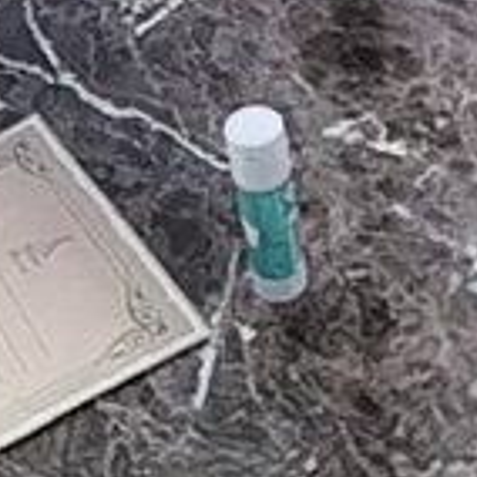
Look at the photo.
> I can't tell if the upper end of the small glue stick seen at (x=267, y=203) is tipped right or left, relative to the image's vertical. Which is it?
Left.
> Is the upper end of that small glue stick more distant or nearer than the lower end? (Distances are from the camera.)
Nearer.
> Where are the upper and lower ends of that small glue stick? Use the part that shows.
(x=251, y=105) and (x=279, y=302)
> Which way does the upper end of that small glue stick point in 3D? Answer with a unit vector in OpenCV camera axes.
[-0.12, -0.71, -0.69]
